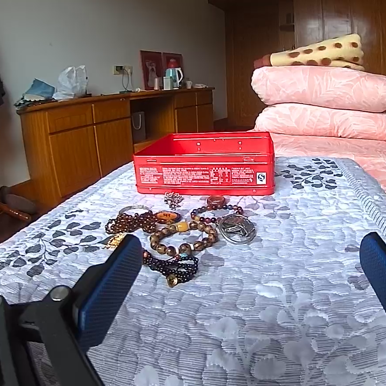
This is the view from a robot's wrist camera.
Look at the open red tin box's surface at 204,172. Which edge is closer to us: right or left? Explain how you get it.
Normal (right, down, forward): (-0.23, 0.38, -0.90)
Result: Right
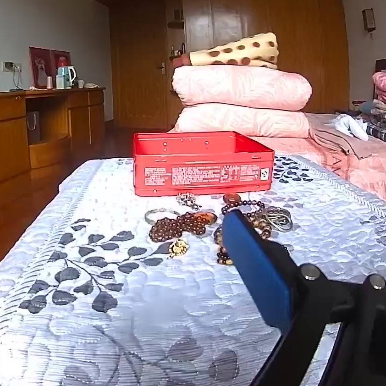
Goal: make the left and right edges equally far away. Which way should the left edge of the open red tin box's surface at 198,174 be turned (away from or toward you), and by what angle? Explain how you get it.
Normal (right, down, forward): (0.20, 0.36, -0.91)
Result: Turn it away from me by 13 deg
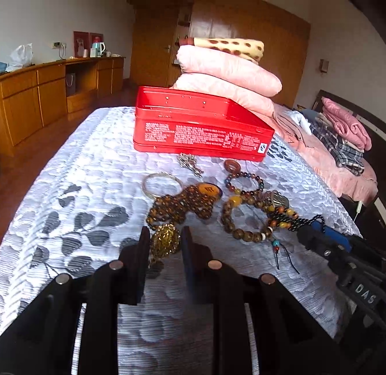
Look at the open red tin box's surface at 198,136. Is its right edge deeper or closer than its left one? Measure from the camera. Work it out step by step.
Normal (right, down, forward): (0.21, 0.65, -0.73)
Result: Deeper
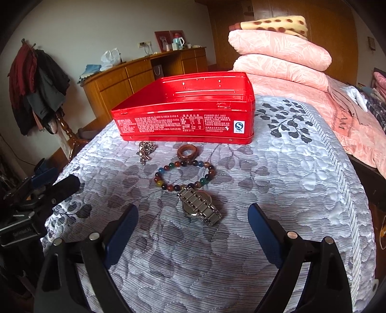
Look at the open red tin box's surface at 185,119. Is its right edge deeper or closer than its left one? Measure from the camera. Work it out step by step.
Normal (right, down, forward): (-0.25, 0.66, -0.71)
Result: Closer
